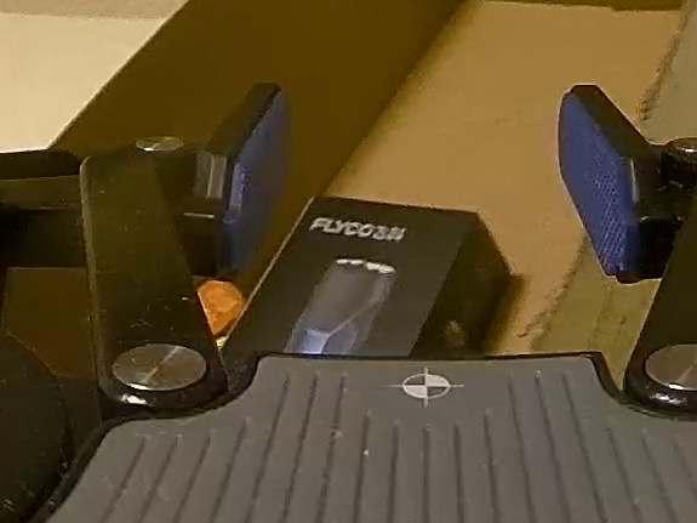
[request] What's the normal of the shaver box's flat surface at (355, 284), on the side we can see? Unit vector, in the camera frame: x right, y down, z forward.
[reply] (-0.40, -0.58, -0.71)
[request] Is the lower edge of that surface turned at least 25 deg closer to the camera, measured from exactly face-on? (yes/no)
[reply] yes
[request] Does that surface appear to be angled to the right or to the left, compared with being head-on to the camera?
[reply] left
